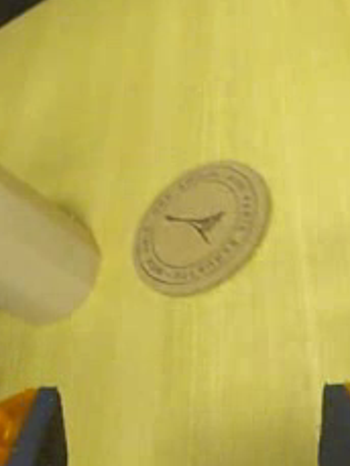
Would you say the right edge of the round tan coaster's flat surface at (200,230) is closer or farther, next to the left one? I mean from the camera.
closer
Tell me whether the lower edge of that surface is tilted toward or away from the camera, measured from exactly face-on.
toward
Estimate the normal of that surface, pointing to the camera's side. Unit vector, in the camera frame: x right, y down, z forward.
[-0.60, -0.47, -0.64]
